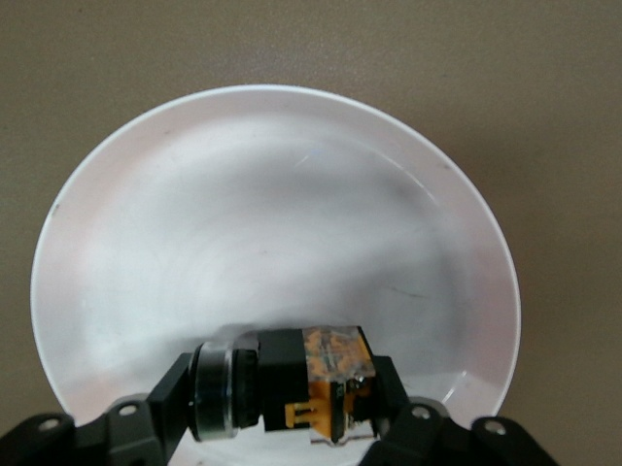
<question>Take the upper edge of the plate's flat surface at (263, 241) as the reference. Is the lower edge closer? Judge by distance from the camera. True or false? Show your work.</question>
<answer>Normal (right, down, forward): [-0.06, 0.28, -0.96]
Result: false</answer>
